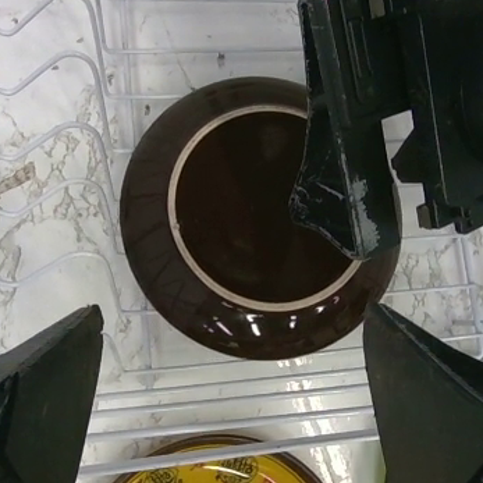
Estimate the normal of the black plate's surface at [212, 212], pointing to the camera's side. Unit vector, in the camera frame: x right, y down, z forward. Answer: (0.15, -0.13, -0.98)
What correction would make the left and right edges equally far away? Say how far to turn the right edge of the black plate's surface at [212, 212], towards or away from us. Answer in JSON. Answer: {"turn": "towards", "degrees": 6}
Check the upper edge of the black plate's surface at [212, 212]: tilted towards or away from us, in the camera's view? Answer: away
